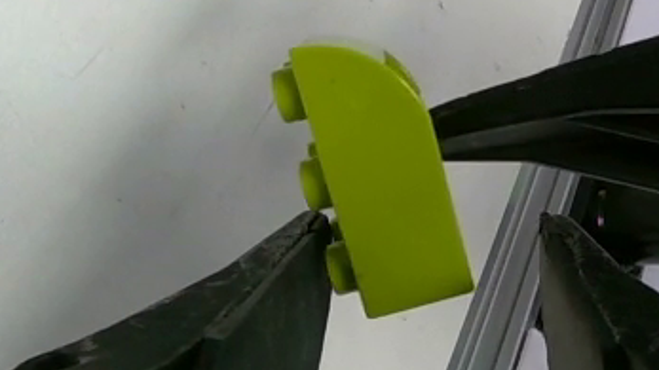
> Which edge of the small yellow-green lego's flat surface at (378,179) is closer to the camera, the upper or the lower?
Upper.
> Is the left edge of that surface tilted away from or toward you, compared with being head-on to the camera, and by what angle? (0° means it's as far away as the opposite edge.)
Away by 3 degrees.
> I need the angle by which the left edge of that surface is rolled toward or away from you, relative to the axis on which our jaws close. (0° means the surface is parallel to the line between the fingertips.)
Toward by 4 degrees.
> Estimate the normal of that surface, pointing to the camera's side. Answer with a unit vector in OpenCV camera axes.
[-0.11, 0.25, -0.96]
